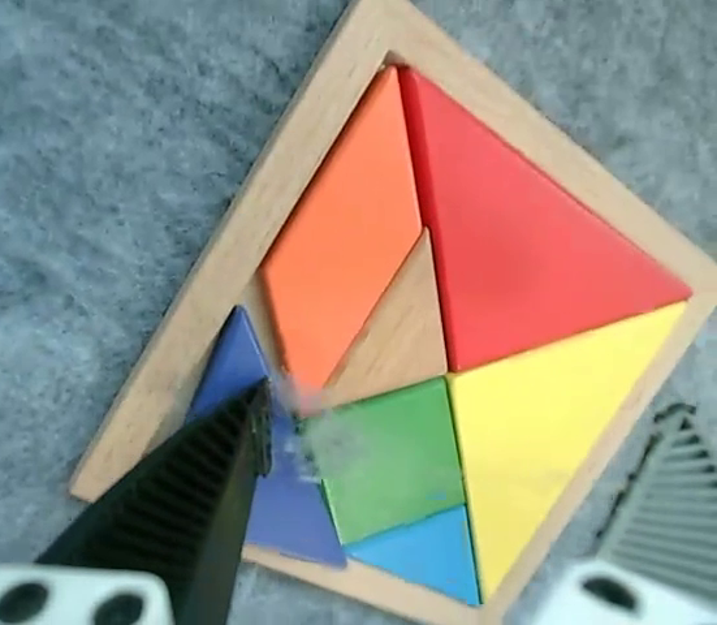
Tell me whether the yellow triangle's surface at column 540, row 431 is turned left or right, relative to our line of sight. Right.
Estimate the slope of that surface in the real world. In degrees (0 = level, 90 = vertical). 1 degree.
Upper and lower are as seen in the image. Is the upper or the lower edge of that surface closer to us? The upper edge.
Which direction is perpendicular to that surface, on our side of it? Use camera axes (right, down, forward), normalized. x=0.37, y=0.25, z=-0.90
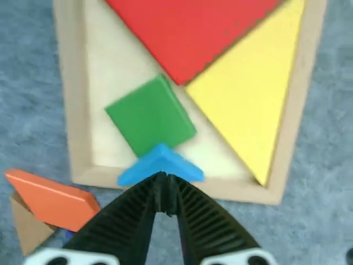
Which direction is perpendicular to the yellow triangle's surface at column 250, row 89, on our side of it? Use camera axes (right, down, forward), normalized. x=-0.05, y=0.33, z=-0.94
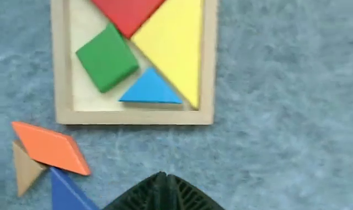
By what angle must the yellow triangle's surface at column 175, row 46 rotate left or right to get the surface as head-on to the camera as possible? Turn it 9 degrees right.
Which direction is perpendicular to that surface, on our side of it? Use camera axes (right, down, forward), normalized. x=-0.15, y=0.00, z=-0.99
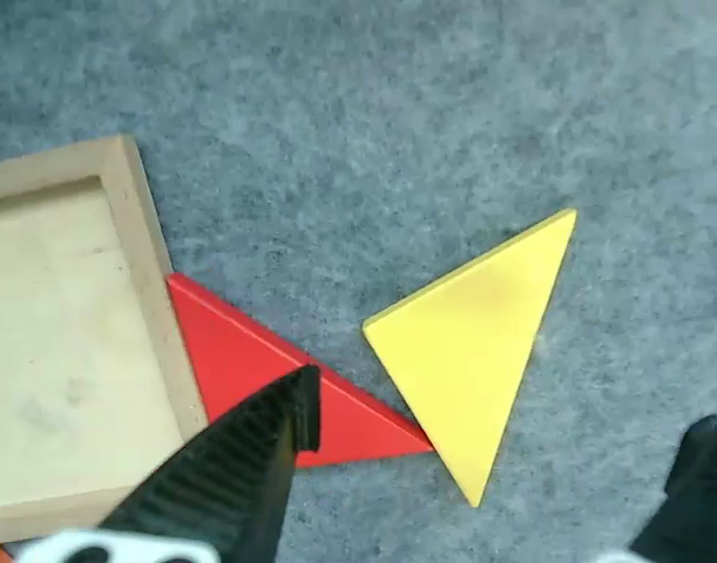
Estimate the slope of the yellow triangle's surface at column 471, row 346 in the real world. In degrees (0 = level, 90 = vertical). 1 degree.
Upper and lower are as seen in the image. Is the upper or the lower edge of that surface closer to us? The upper edge.
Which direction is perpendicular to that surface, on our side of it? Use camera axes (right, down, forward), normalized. x=-0.05, y=0.21, z=-0.98
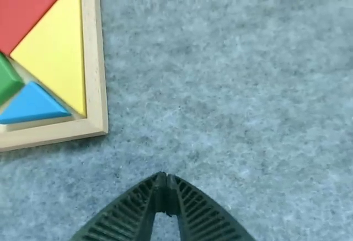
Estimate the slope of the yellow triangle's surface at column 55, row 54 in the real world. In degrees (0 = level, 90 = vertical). 1 degree.
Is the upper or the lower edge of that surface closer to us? The lower edge.
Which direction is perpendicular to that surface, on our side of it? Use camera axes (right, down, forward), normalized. x=-0.14, y=-0.24, z=-0.96
